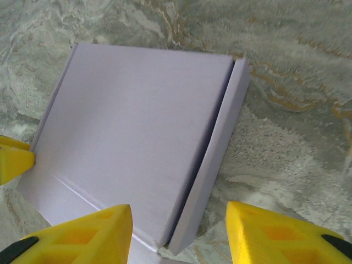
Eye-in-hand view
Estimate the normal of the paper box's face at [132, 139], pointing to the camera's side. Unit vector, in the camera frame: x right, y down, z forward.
(-0.43, -0.23, -0.87)
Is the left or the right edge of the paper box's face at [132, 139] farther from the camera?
left
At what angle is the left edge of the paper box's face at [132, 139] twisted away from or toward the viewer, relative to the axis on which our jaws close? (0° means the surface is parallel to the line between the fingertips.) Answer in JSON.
{"direction": "away", "degrees": 25}
